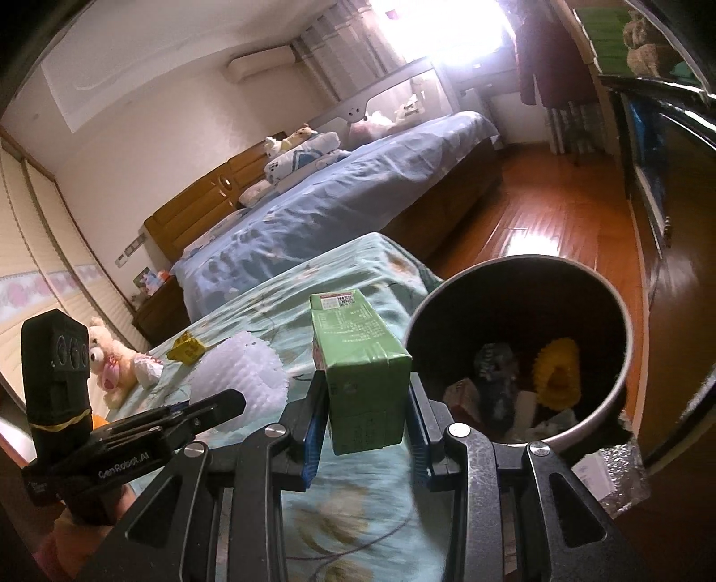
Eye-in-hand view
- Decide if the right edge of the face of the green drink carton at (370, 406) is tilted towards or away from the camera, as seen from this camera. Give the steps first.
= Normal (right, down, forward): (0.09, 0.30, -0.95)
Result: away from the camera
